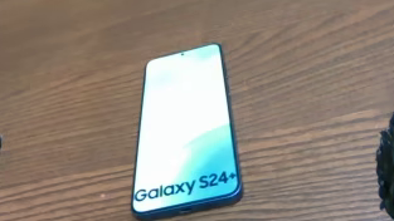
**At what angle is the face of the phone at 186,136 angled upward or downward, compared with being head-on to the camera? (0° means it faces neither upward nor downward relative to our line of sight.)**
41 degrees up

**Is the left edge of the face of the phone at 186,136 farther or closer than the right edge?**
farther

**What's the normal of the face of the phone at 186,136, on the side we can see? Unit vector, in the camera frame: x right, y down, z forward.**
[-0.28, -0.66, -0.70]

